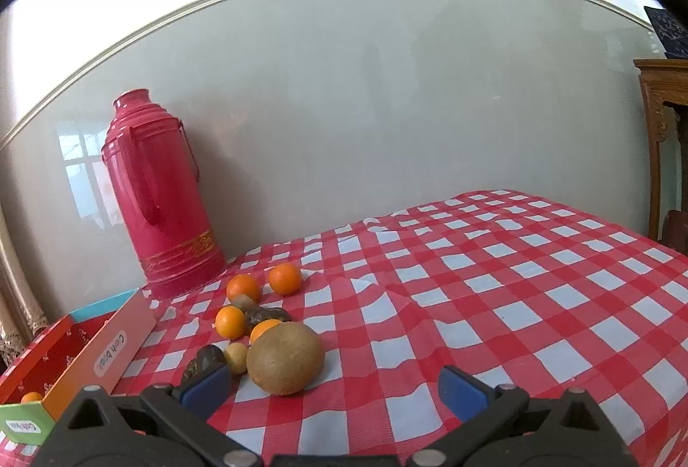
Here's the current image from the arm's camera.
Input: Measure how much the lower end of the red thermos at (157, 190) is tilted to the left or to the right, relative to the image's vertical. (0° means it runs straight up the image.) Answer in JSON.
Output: {"direction": "right", "degrees": 16}
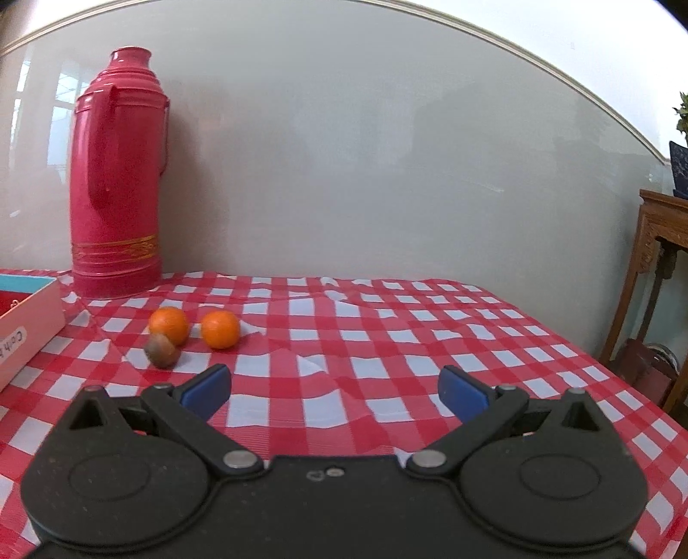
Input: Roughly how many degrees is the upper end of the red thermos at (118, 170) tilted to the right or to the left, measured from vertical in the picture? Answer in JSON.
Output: {"direction": "right", "degrees": 4}
